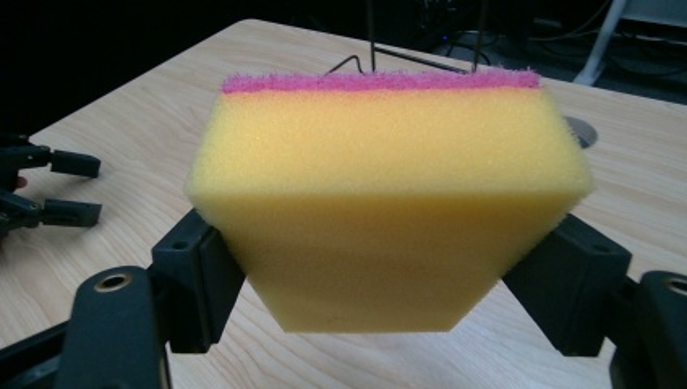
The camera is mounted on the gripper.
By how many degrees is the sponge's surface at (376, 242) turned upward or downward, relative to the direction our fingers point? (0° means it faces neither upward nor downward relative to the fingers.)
38 degrees down
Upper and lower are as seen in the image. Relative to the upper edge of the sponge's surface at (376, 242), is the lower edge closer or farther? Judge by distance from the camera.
farther
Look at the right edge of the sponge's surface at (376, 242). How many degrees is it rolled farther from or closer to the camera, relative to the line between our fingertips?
2 degrees closer
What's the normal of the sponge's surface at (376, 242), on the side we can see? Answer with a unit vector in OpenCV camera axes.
x=-0.03, y=0.83, z=-0.56
